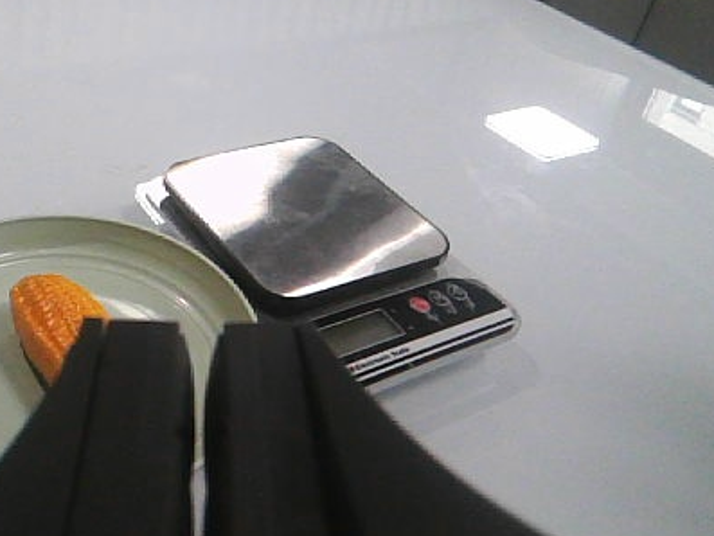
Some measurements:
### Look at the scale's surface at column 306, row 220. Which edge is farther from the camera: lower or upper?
Upper

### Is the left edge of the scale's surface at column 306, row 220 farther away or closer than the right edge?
Closer

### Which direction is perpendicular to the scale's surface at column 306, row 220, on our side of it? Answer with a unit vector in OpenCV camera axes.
x=0.23, y=-0.77, z=-0.59

